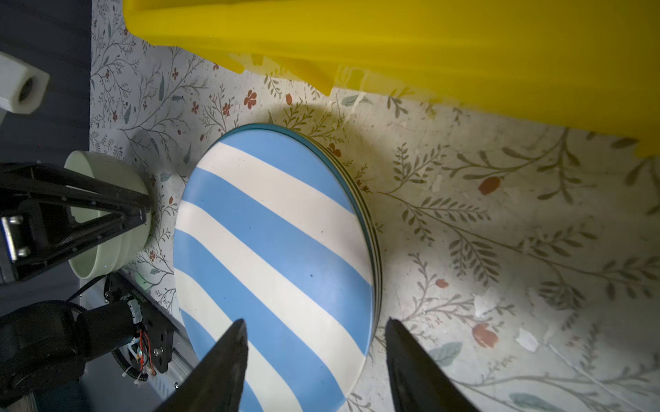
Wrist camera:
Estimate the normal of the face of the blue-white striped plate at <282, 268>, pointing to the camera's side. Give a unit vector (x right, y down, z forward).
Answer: [-0.49, 0.06, -0.87]
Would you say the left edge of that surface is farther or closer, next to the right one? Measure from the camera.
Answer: Farther.
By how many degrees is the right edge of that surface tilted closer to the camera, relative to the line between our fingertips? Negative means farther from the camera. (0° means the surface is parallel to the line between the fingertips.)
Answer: 33
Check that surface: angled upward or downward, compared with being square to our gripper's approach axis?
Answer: Up.
